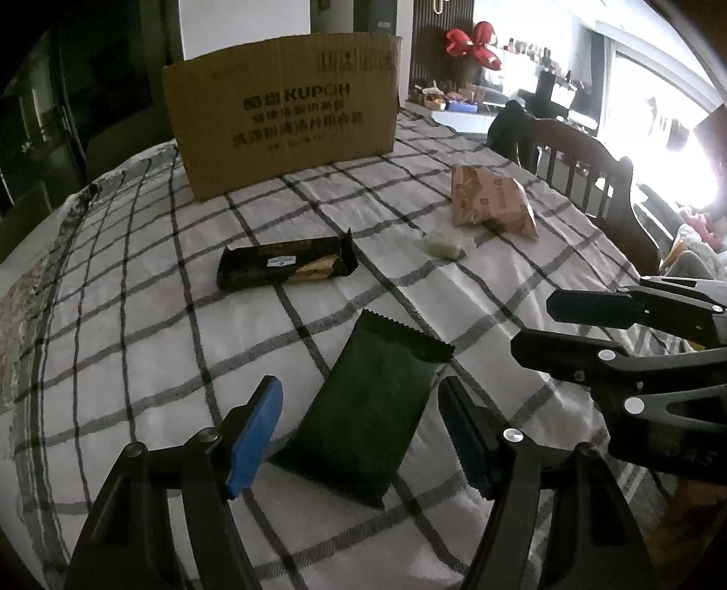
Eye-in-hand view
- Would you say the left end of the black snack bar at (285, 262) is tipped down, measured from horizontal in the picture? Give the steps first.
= Ends: left (215, 274); right (356, 253)
Result: Yep
